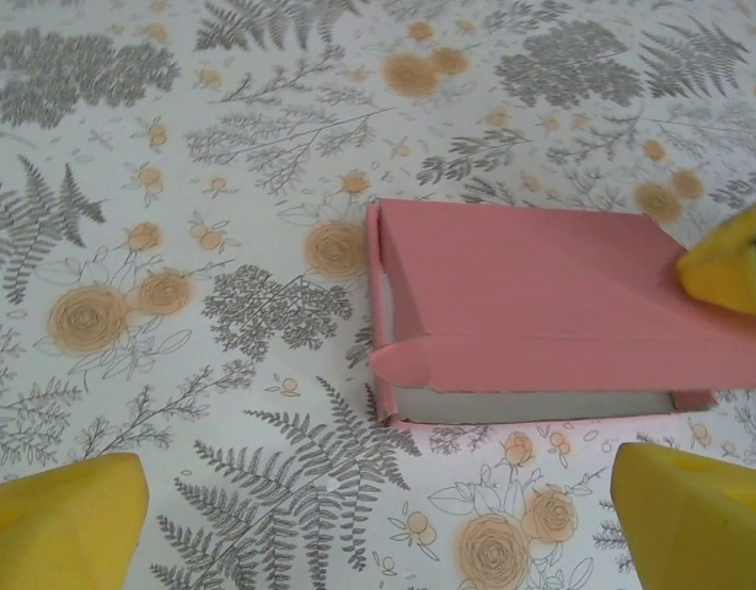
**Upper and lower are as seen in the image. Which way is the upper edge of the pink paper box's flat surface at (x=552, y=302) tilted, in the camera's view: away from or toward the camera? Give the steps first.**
Normal (right, down, forward): [0.12, -0.80, -0.59]
Result: Away from the camera

